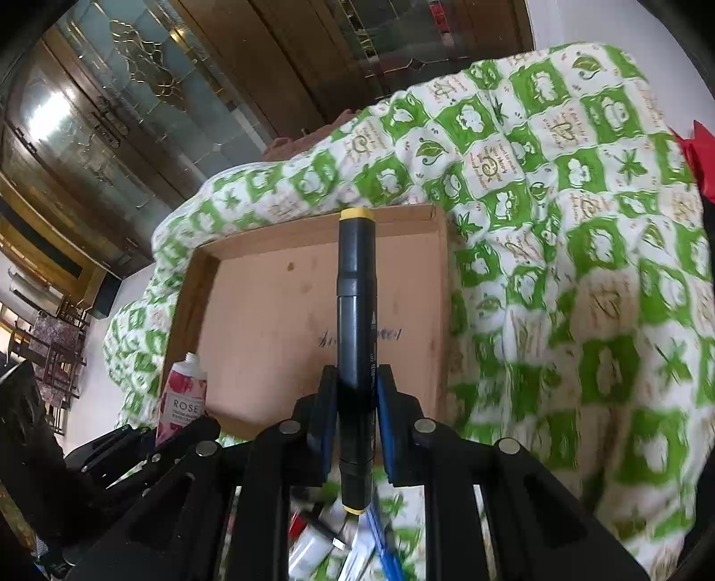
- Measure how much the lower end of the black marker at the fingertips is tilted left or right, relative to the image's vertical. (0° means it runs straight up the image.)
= 0°
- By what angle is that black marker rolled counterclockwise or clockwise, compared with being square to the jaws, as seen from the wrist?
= 0°
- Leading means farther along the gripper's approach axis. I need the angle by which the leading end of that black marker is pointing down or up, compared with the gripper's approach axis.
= Up by 75°
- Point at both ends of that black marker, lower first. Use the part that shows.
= x=356, y=514 and x=358, y=208
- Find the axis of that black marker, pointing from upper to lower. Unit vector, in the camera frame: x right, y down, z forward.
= x=-0.01, y=1.00, z=-0.04
